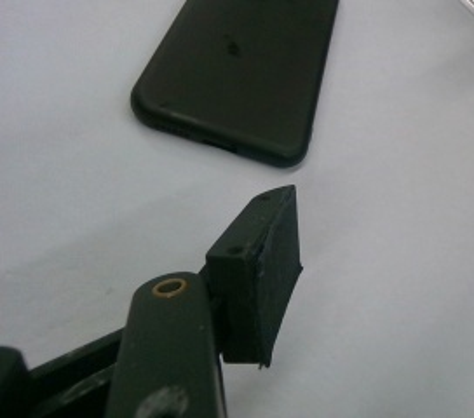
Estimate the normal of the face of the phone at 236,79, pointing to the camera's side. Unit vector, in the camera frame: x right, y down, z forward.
[0.13, -0.44, -0.89]
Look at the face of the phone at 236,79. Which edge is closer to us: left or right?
left
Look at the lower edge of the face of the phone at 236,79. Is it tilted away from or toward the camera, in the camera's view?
toward
